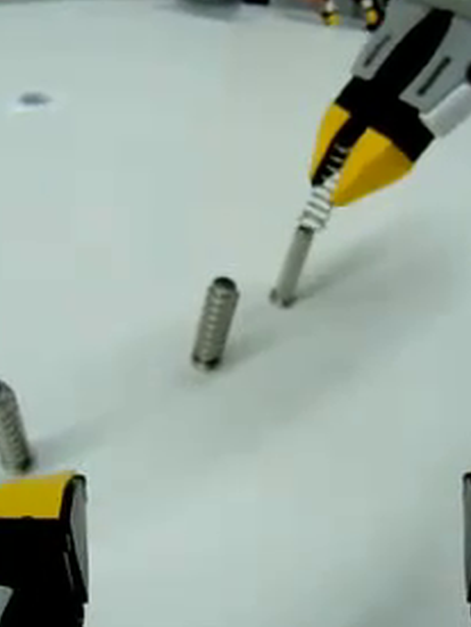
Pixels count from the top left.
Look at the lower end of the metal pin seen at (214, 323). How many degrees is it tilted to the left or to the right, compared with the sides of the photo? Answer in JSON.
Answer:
{"direction": "left", "degrees": 15}
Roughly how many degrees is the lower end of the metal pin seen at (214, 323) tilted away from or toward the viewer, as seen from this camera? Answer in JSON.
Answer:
{"direction": "away", "degrees": 45}
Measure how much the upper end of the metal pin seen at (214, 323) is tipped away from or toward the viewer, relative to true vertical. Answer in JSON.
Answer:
{"direction": "away", "degrees": 2}
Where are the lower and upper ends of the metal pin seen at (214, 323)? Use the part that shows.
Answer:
(203, 369) and (226, 277)
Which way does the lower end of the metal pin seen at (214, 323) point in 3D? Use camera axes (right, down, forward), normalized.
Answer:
[-0.21, 0.71, 0.68]
